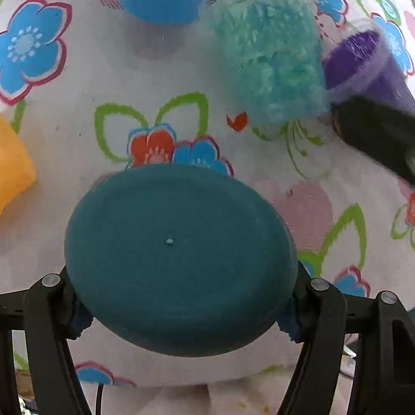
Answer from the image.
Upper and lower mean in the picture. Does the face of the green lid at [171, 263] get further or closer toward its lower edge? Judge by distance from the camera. closer
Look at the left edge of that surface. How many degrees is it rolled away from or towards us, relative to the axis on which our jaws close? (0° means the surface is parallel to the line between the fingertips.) away from us by 3 degrees
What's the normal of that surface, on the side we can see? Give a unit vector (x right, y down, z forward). x=0.05, y=-0.40, z=-0.92
